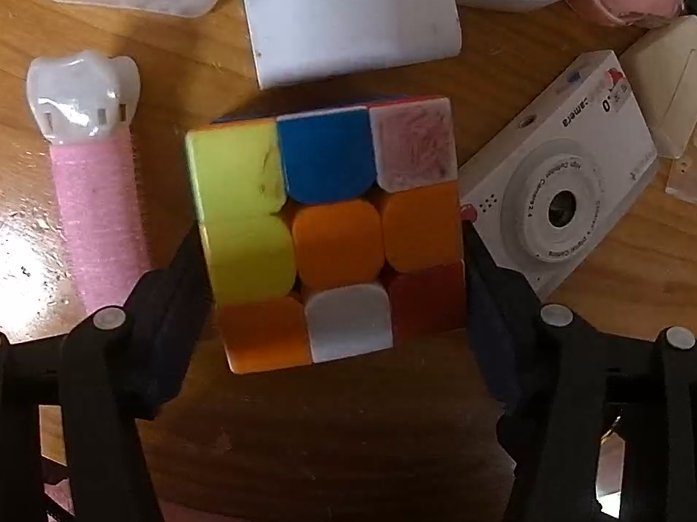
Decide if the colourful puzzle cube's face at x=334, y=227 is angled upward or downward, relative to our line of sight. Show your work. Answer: Normal (right, down, forward): [0.16, 0.32, -0.93]
Result: Down
